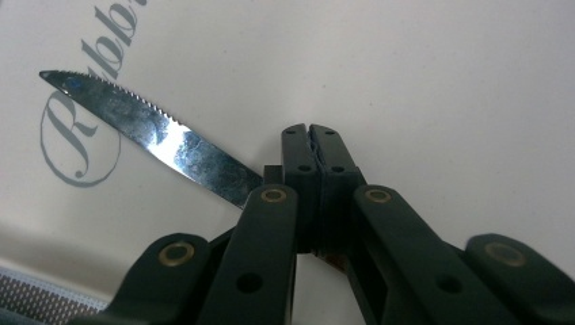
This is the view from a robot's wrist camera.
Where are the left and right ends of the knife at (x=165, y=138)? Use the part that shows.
(x=48, y=63) and (x=254, y=195)
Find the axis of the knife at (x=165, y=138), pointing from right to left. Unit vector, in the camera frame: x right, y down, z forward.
x=-0.84, y=-0.54, z=-0.01
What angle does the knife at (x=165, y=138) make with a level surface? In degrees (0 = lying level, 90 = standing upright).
0°
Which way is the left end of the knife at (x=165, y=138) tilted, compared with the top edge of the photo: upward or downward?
up
